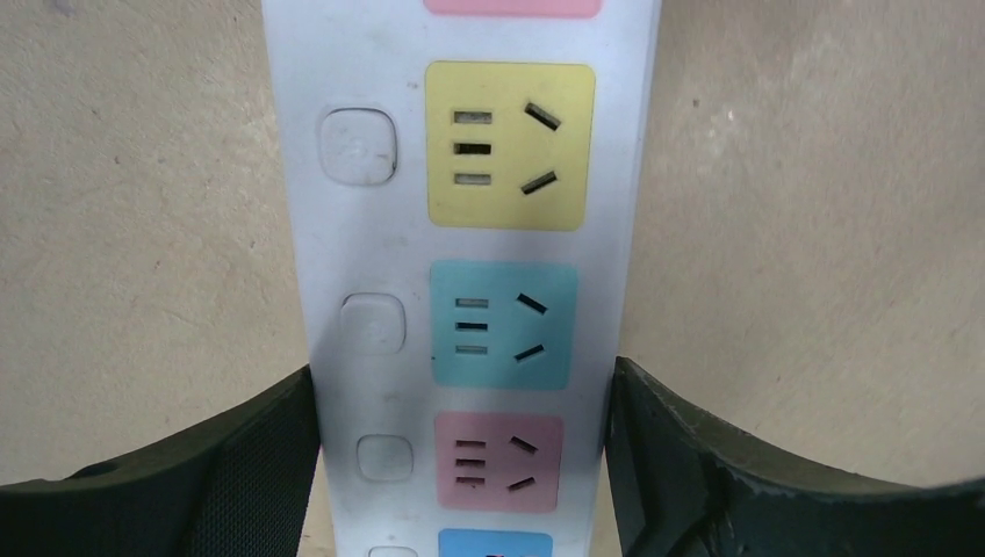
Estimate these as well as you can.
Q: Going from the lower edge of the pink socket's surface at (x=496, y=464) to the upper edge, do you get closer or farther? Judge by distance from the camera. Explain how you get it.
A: Normal (right, down, forward): [-0.03, 0.33, -0.94]
Result: closer
